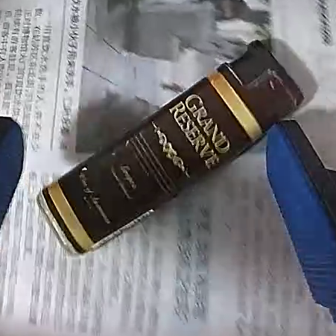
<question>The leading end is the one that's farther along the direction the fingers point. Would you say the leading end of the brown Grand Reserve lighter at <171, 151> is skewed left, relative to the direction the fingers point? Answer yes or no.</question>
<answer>no</answer>
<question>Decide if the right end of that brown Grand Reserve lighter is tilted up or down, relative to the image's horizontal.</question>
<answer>up</answer>
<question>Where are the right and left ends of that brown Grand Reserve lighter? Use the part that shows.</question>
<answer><282, 65> and <55, 230></answer>
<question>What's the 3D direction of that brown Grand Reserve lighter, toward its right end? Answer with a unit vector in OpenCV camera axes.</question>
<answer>[0.81, -0.59, -0.02]</answer>
